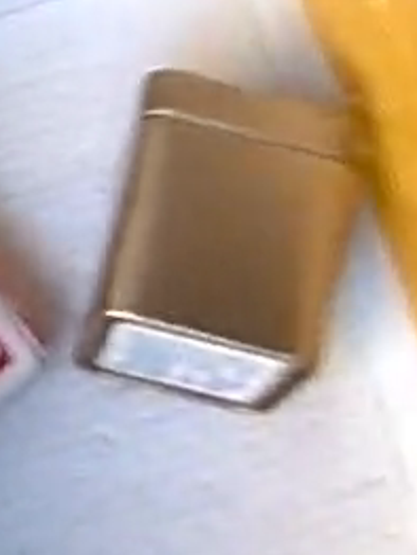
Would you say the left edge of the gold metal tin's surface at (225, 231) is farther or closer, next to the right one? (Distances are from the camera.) closer
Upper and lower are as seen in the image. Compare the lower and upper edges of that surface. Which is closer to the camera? the lower edge
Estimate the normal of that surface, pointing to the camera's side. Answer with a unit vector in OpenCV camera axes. [0.22, -0.25, -0.94]
